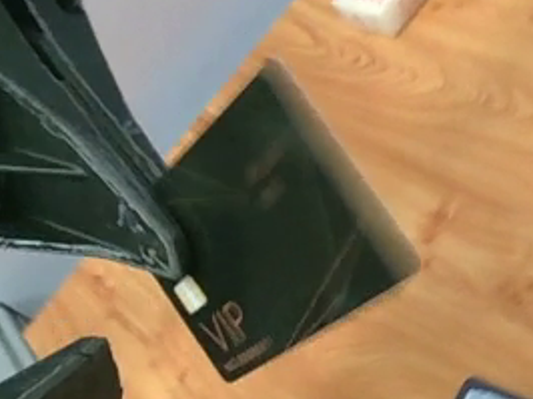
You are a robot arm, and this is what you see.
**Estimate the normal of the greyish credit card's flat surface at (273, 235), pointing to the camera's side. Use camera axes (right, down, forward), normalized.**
(-0.68, 0.24, -0.70)

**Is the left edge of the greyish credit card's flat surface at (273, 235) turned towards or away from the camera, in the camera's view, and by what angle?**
Away from the camera by 44 deg.

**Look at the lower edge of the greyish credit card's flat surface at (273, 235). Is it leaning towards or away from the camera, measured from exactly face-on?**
Away from the camera.

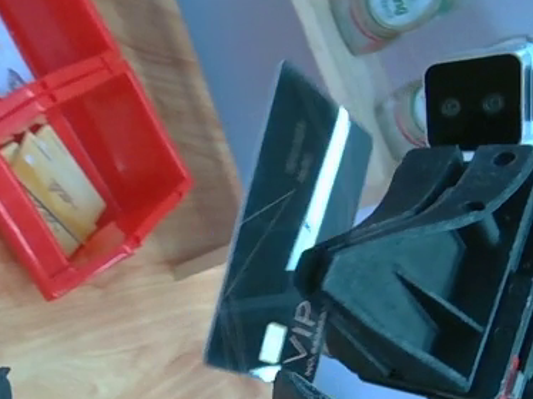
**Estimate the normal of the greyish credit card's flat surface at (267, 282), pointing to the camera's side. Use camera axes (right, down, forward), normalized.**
(0.67, -0.08, -0.74)

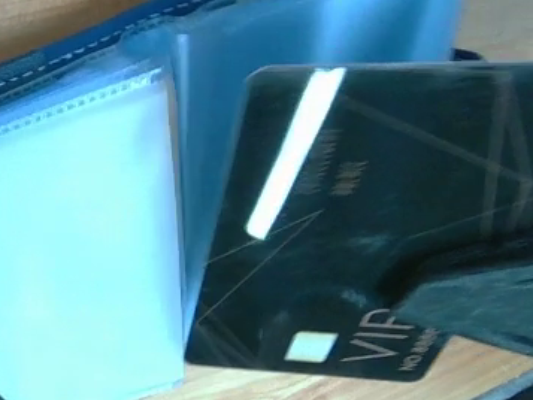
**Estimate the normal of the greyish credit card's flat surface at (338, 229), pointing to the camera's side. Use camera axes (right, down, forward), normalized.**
(0.06, 0.53, -0.85)

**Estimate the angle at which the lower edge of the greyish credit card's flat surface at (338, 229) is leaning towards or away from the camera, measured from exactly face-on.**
Away from the camera by 35 deg.

